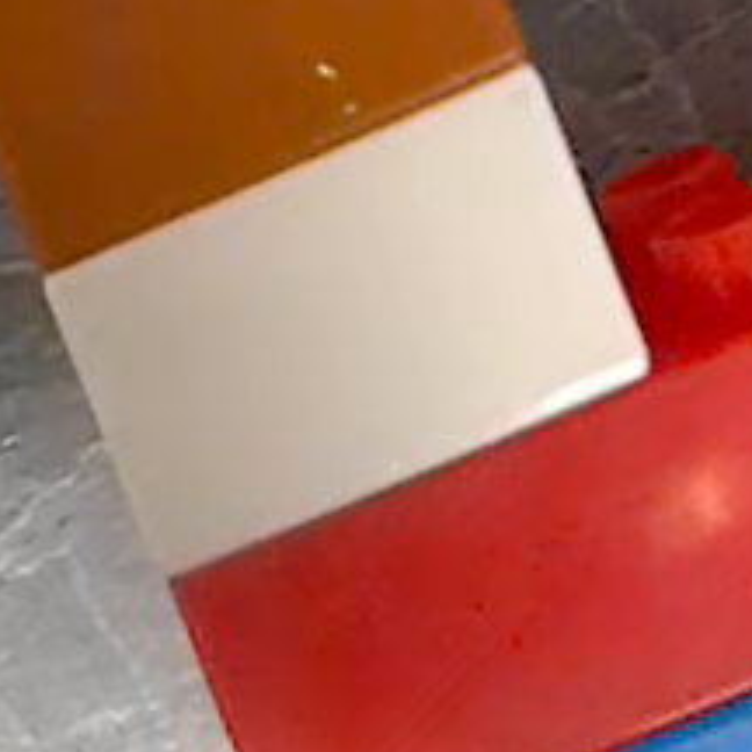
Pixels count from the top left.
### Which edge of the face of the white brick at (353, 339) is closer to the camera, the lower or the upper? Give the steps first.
Normal (right, down, forward): [0.11, 0.23, -0.97]
Result: Upper.

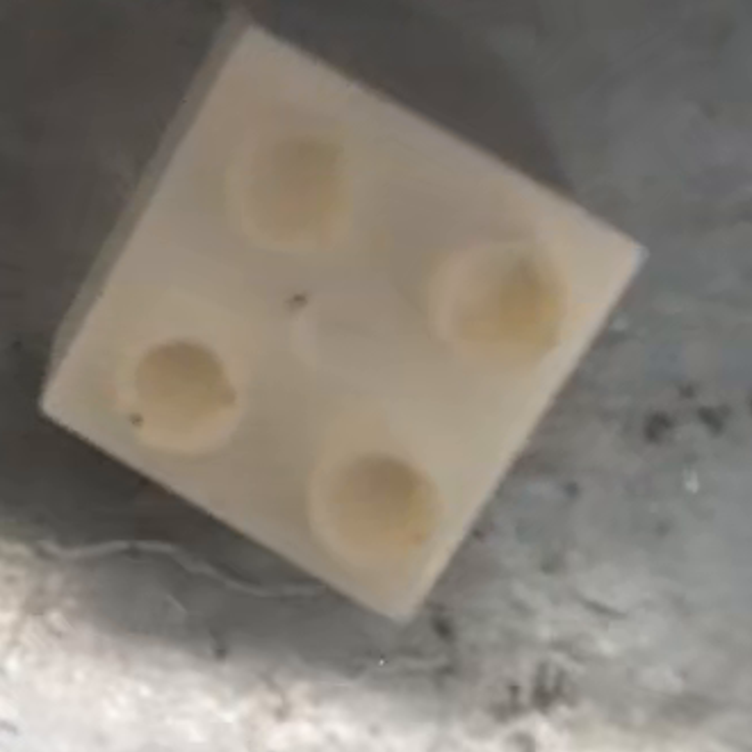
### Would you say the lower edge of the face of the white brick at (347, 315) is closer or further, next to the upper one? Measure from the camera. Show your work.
Normal (right, down, forward): [0.14, 0.31, -0.94]
Result: Further.

